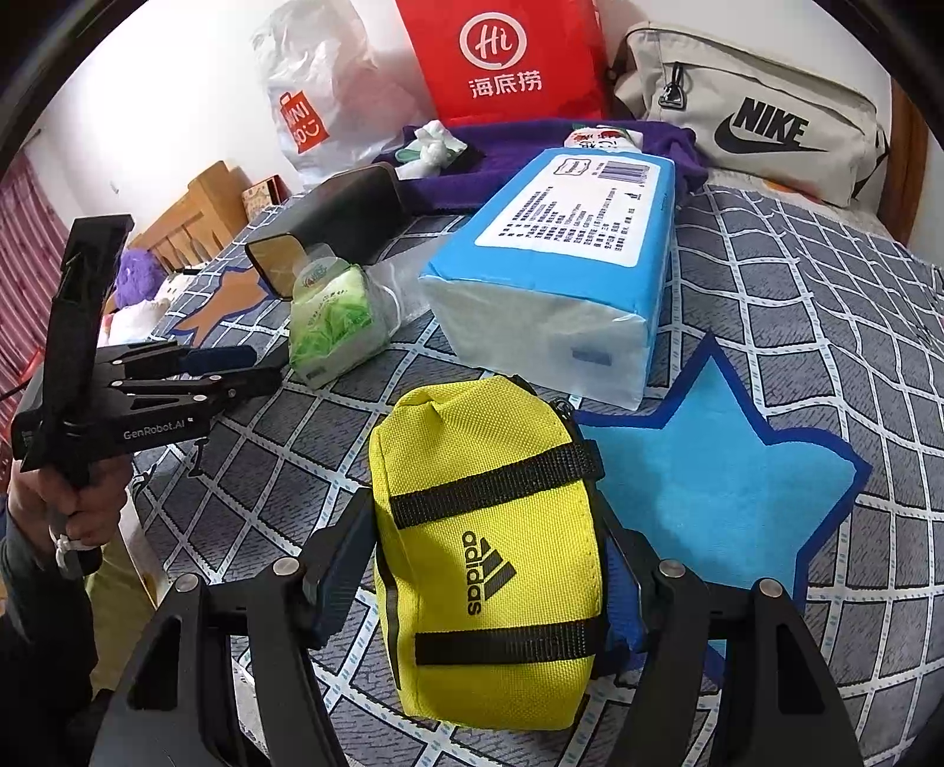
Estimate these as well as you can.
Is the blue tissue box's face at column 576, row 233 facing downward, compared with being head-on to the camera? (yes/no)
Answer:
No
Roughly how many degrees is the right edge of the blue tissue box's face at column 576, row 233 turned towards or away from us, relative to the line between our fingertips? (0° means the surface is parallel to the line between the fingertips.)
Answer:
13° towards
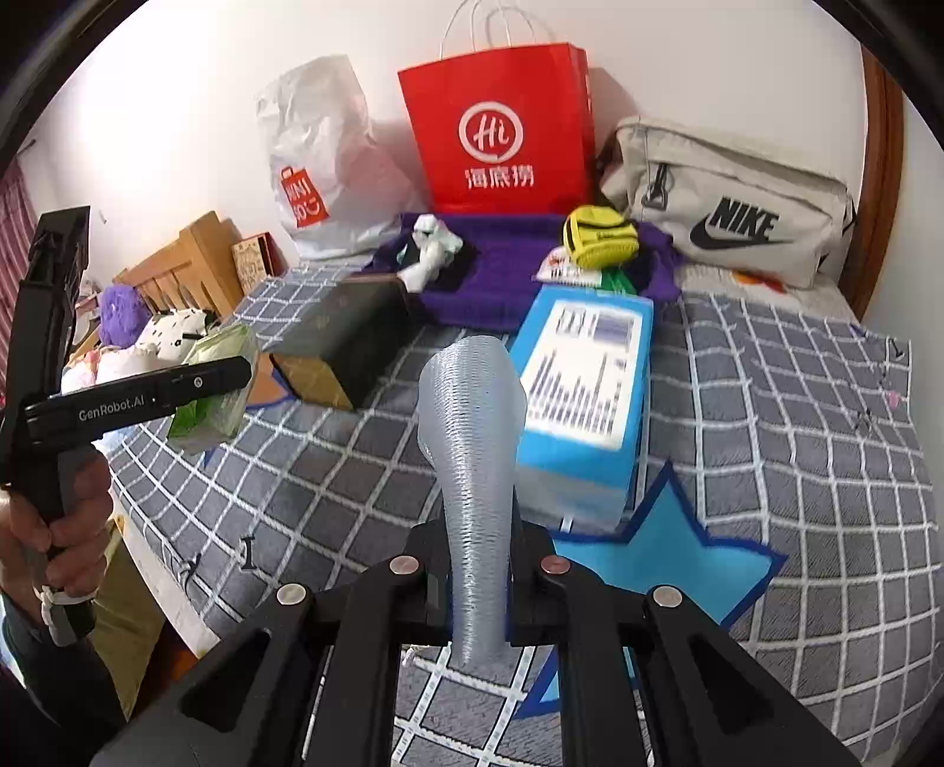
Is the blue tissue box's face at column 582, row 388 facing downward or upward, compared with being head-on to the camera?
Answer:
Up
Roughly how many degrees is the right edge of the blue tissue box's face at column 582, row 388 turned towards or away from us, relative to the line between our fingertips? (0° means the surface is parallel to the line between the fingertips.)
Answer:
9° towards
